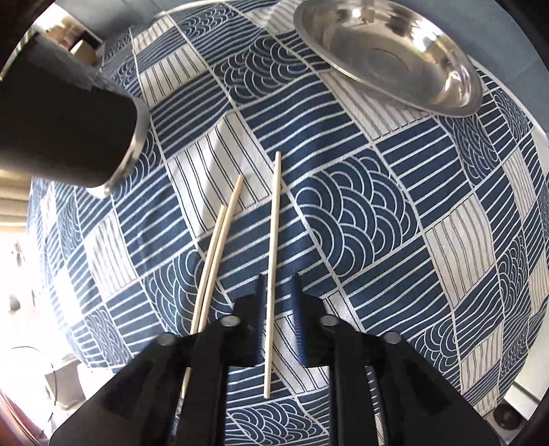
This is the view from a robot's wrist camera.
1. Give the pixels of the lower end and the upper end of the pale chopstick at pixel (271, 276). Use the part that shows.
(266, 398) and (277, 151)
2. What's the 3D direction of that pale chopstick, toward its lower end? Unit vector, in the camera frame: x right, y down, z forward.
(-0.05, 1.00, -0.05)
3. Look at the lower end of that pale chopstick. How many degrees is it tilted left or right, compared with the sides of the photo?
left by 3 degrees
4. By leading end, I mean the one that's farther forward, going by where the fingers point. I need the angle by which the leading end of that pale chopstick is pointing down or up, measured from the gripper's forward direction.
up by 73 degrees
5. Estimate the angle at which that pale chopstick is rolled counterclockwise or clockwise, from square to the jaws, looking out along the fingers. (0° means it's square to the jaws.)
clockwise by 3 degrees
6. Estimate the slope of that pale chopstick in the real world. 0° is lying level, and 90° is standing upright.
0 degrees
